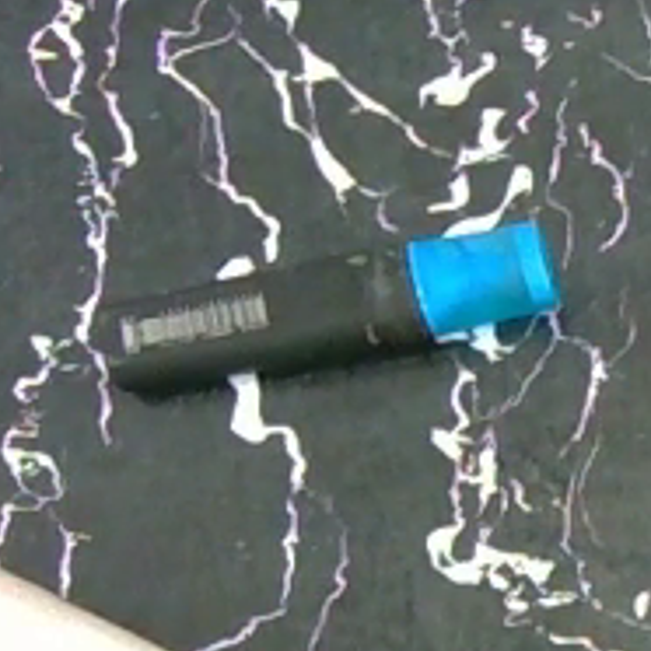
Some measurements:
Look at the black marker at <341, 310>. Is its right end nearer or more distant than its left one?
Nearer.
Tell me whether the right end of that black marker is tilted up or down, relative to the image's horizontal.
Up.
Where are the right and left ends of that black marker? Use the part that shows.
<550, 269> and <101, 356>
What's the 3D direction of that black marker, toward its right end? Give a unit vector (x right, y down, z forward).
[0.93, -0.25, -0.26]
